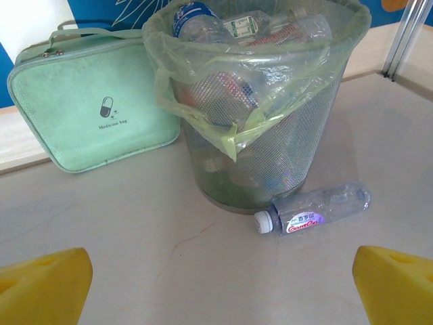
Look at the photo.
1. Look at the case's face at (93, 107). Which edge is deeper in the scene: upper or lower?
Lower
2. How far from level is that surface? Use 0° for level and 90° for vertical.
89 deg
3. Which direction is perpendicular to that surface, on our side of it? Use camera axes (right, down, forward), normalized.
[0.42, 0.60, -0.68]
